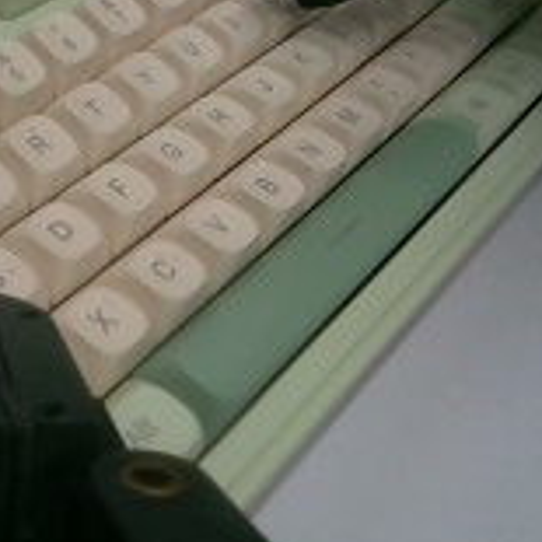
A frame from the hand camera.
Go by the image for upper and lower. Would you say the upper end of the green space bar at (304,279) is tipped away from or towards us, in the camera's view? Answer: away from us
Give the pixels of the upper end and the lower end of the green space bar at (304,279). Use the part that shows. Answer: (458,124) and (173,412)
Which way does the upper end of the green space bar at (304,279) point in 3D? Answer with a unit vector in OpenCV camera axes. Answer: [0.46, -0.49, 0.74]
